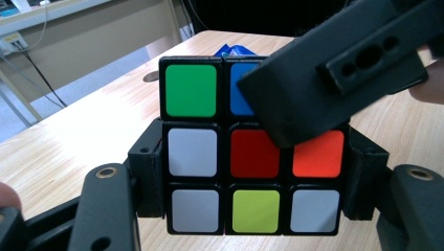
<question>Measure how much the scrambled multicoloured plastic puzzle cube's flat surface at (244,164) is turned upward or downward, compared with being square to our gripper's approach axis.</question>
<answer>7° upward</answer>
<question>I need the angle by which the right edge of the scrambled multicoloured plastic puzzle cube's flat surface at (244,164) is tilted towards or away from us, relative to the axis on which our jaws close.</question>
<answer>3° towards us</answer>
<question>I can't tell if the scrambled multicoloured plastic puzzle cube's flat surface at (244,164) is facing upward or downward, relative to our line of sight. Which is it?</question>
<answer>downward</answer>
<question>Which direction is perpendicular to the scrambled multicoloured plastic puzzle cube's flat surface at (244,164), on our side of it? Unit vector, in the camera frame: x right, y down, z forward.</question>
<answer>x=-0.06, y=0.18, z=-0.98</answer>
